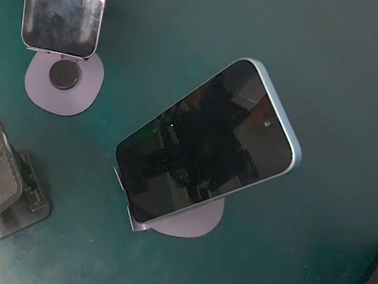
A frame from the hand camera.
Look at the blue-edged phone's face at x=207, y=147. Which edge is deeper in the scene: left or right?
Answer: Left.
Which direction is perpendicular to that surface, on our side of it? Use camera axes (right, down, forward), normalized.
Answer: x=-0.64, y=0.03, z=-0.77
